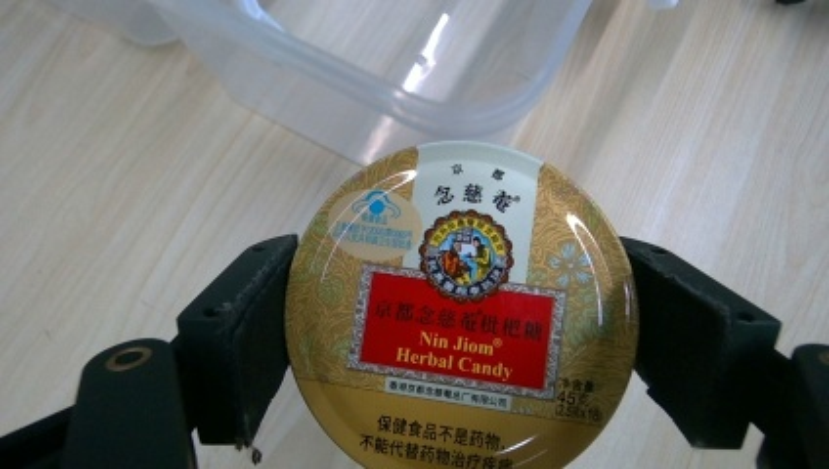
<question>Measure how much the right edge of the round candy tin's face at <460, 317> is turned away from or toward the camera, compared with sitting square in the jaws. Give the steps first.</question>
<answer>Normal (right, down, forward): x=-0.04, y=-0.06, z=-1.00
Line between the fingertips: x=1.00, y=0.01, z=0.00
Result: 2° toward the camera</answer>
